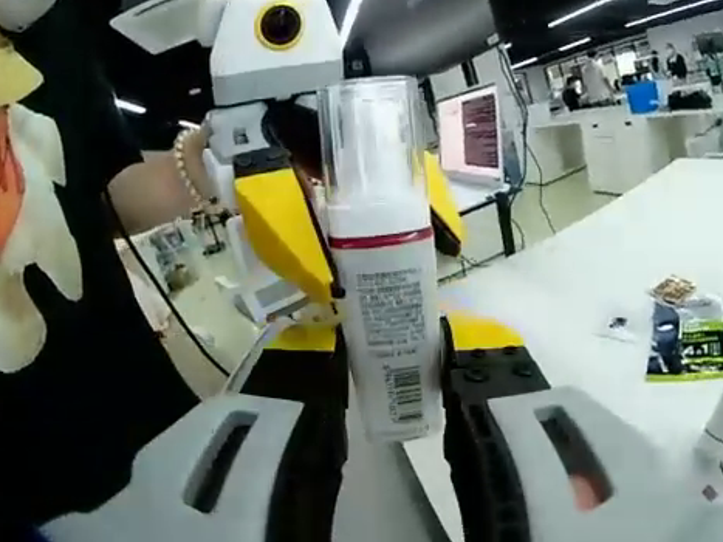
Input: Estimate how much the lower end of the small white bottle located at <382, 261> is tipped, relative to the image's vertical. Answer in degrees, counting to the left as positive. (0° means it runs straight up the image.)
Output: -6
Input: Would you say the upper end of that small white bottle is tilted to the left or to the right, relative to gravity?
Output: Right.
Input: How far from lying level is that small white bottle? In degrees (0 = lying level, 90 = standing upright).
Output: 77°.
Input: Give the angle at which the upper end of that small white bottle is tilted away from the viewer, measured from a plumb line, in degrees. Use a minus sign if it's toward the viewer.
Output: 7
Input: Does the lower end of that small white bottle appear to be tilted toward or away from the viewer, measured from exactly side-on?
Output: Away.
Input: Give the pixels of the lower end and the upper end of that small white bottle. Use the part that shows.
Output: <402, 440> and <367, 78>
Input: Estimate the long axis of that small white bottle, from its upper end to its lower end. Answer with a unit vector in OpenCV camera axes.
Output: x=0.10, y=0.96, z=0.27
